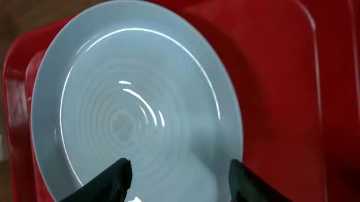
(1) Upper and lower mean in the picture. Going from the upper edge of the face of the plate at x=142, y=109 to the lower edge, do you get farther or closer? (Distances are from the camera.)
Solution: Farther.
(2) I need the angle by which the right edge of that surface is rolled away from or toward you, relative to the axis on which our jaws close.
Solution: 20° toward me.
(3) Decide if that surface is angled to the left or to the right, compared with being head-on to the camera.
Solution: To the left.
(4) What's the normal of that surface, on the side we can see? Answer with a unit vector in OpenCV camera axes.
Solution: (-0.33, 0.08, -0.94)
